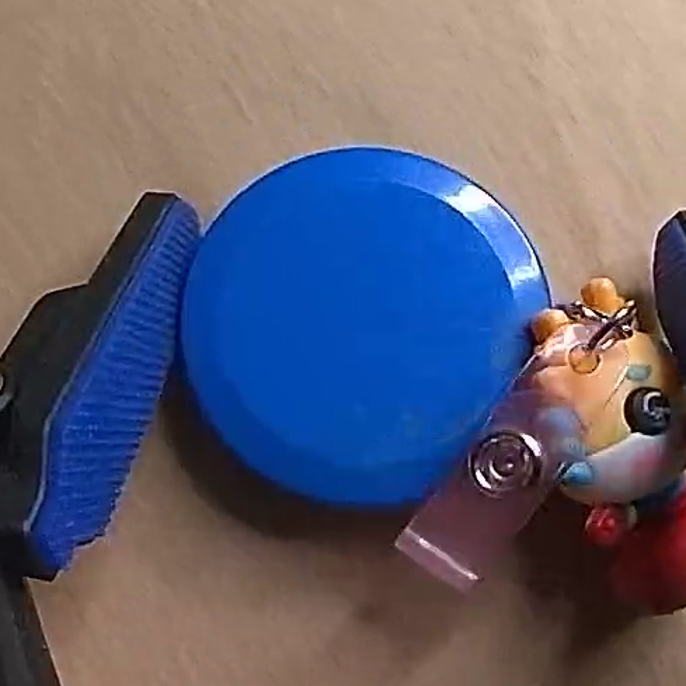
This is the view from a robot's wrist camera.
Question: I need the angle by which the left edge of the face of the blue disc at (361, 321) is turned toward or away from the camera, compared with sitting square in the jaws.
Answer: 2 degrees away

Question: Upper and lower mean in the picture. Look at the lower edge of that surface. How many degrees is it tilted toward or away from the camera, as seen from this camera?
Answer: 3 degrees toward

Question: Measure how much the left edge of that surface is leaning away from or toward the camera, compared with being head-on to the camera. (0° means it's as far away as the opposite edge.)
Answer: 5 degrees away

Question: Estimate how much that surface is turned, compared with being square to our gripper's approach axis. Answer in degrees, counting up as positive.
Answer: 40

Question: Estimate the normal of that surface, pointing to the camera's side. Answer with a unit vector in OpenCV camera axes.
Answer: [-0.11, -0.02, -0.99]

